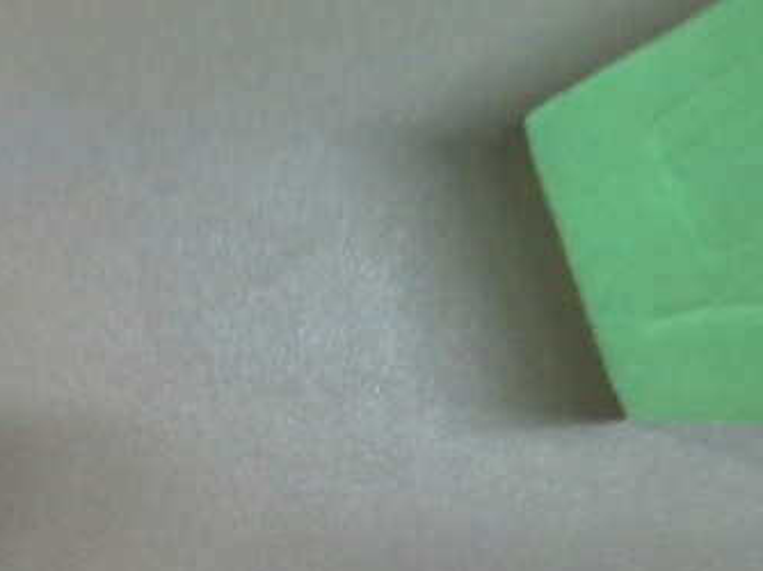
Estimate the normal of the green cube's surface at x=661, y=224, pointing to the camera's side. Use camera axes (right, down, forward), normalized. (-0.85, 0.36, -0.39)
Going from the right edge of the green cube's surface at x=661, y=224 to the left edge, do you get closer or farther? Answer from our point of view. Farther
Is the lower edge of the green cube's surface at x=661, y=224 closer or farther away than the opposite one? Farther away
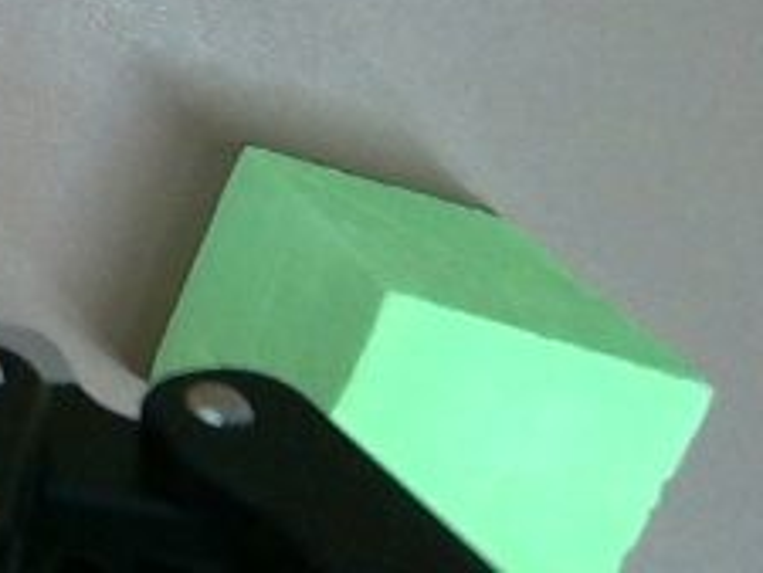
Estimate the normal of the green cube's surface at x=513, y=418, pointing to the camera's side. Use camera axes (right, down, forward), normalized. (0.42, 0.44, -0.79)
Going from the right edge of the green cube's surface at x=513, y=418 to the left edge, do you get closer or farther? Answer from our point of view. Closer
